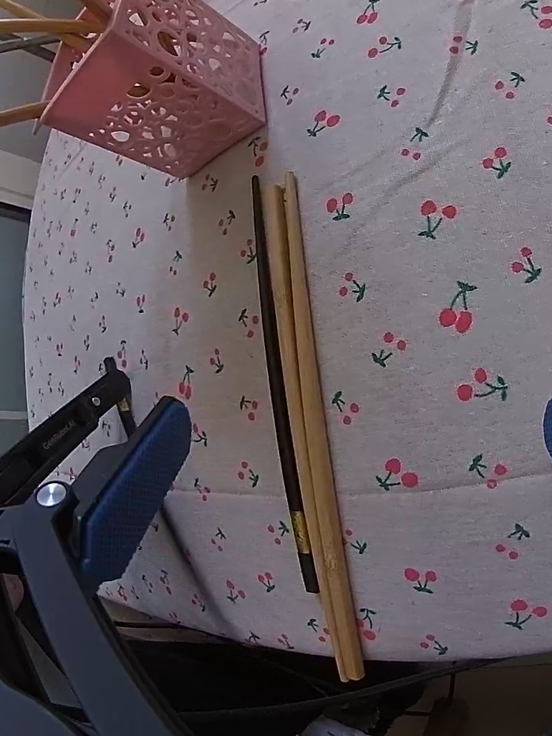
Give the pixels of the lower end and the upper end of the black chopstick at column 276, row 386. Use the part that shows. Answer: column 313, row 593 and column 256, row 174
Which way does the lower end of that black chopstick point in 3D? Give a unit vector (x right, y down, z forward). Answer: [0.12, 0.99, -0.12]
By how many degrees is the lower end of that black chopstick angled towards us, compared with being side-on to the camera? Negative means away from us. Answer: 6
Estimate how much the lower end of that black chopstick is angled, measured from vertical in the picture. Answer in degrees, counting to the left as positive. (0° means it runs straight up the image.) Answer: -8
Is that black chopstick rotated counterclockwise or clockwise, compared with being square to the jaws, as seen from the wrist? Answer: counterclockwise
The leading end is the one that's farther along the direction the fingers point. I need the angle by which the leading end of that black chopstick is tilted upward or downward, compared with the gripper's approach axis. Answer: upward by 58 degrees
